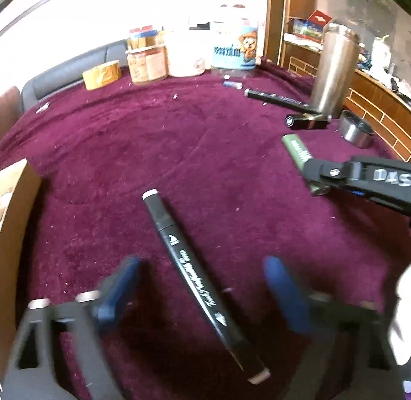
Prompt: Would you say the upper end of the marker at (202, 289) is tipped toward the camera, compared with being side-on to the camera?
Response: Nope.

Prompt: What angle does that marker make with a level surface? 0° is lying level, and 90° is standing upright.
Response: 4°.

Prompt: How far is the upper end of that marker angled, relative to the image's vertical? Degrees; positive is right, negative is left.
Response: -31

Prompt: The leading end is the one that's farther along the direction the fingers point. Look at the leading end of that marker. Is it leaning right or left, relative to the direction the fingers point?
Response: Left.

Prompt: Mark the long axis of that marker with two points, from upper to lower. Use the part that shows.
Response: (148, 190) and (264, 380)

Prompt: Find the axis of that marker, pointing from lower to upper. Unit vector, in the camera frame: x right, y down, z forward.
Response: (-0.50, -0.65, 0.57)

